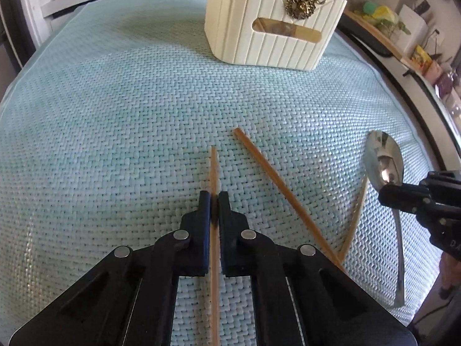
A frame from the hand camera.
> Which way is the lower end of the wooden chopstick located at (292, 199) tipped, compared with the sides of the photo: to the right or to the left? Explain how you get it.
Ends: lower (342, 272); upper (235, 128)
Result: right
